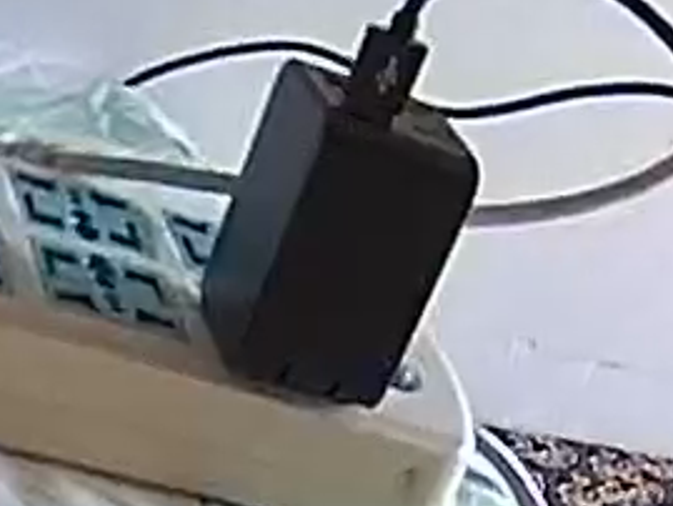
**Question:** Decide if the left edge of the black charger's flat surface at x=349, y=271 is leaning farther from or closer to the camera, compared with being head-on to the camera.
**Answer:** closer to the camera

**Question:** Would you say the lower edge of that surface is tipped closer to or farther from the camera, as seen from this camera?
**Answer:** farther from the camera

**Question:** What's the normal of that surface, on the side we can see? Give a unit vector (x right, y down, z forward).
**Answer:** [0.22, 0.45, -0.86]

